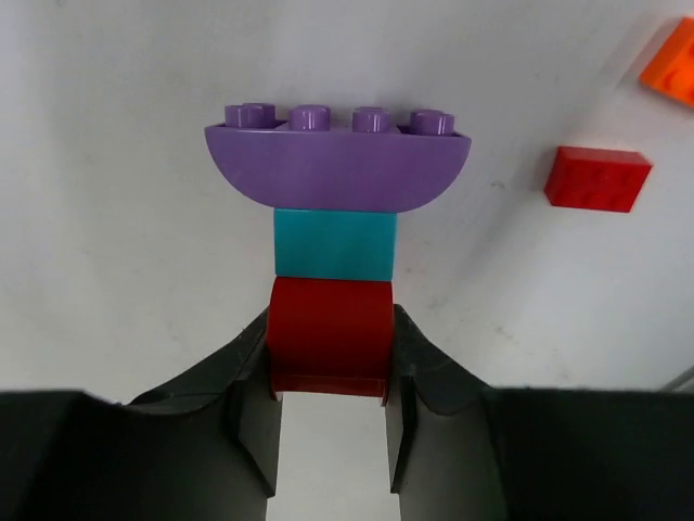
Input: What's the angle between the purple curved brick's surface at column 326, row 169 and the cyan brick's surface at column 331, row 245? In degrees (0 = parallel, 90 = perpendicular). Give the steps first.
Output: Normal (right, down, forward): x=-0.04, y=0.51, z=-0.86
Other normal: x=-0.05, y=0.46, z=-0.88
Result: 3 degrees
